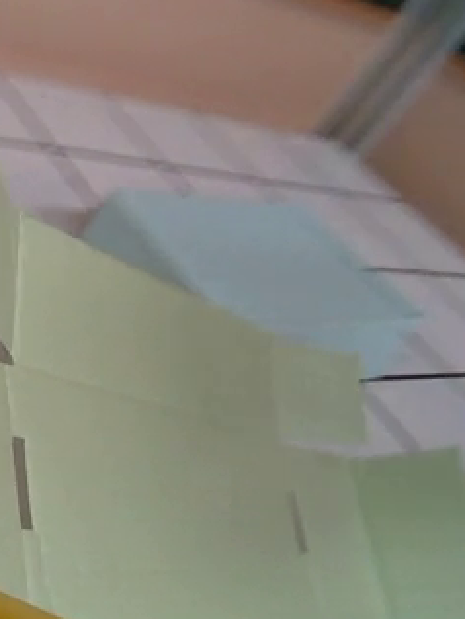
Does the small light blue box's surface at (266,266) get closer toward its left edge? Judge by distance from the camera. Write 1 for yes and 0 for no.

1

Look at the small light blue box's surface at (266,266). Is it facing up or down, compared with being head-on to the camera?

up

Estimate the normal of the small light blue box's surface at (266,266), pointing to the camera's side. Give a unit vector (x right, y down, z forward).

[0.55, -0.71, -0.44]

